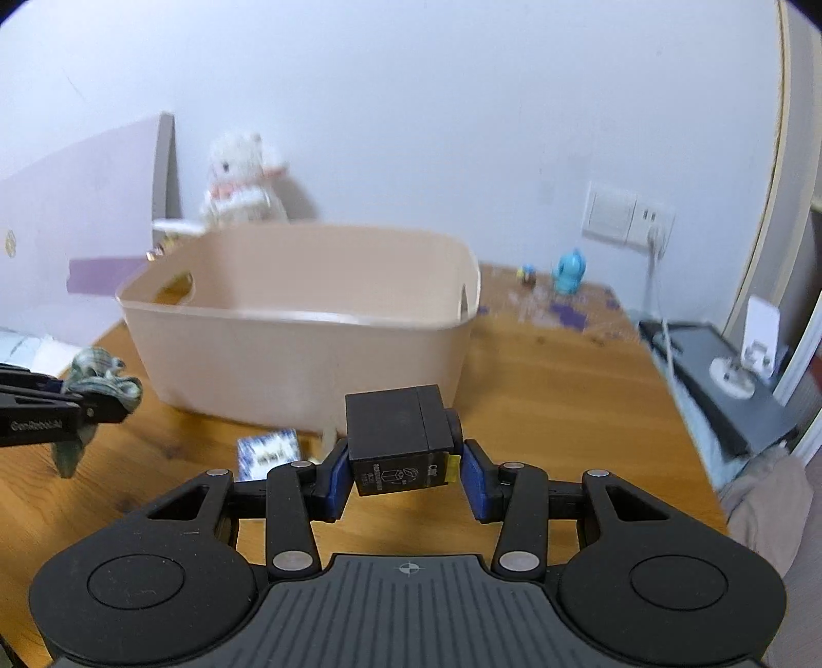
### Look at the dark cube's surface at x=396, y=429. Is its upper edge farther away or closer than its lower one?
farther away

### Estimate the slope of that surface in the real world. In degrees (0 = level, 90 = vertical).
5°

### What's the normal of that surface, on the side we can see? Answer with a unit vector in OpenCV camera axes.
x=-0.02, y=-0.83, z=-0.56

